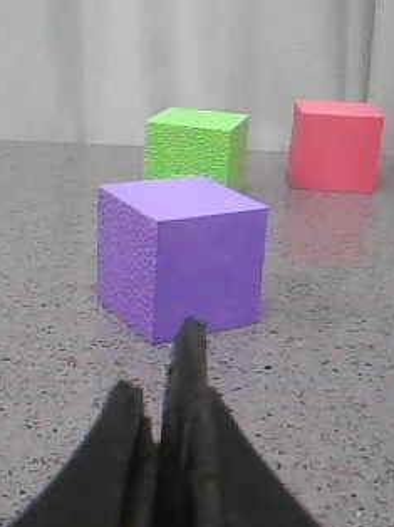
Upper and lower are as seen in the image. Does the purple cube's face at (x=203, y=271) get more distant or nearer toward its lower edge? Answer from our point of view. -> more distant
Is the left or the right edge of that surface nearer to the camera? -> the left edge
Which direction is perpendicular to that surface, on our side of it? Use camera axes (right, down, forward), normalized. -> [0.51, 0.34, -0.79]
